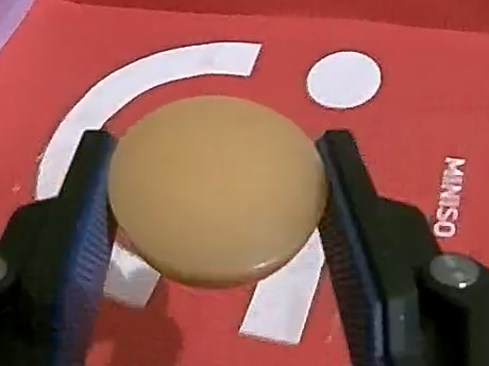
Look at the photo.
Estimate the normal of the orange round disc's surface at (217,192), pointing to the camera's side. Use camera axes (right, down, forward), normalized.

x=0.07, y=-0.48, z=-0.88

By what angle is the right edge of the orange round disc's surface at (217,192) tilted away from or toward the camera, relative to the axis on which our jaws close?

away from the camera by 2°

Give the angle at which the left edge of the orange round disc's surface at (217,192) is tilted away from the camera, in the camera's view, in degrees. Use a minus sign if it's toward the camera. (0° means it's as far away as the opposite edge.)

-3

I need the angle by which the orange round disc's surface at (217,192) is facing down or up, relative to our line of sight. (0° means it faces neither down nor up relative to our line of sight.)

up by 28°

